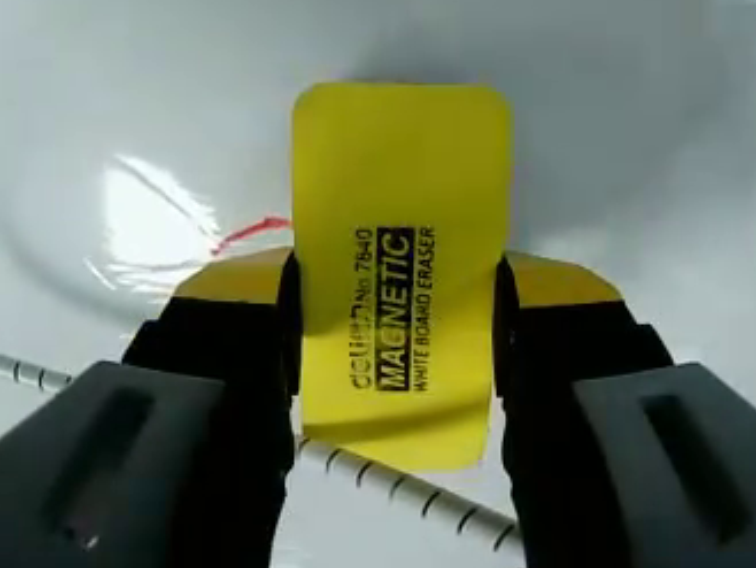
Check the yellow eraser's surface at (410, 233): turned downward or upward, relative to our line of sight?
Down
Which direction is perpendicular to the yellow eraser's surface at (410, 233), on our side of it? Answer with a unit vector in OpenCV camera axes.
[-0.02, 0.35, -0.93]
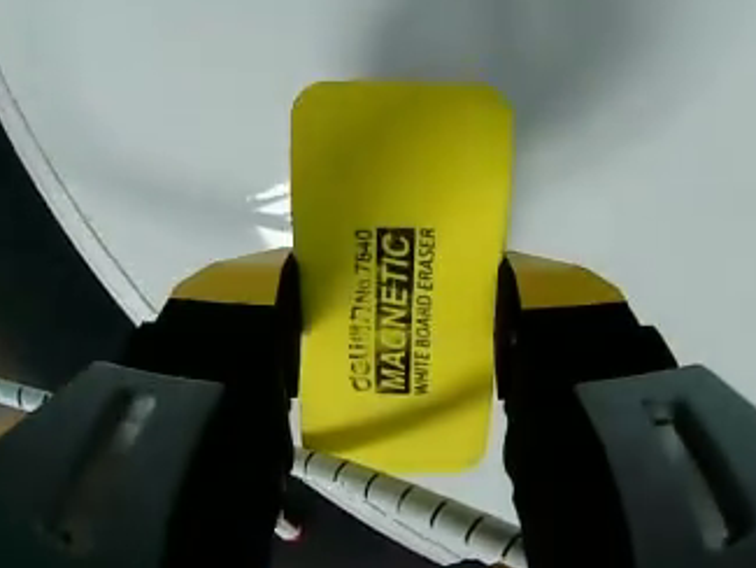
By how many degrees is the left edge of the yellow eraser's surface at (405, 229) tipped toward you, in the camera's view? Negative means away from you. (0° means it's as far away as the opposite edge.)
5
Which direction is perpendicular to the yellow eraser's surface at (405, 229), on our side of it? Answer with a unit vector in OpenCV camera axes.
[0.03, 0.26, -0.97]
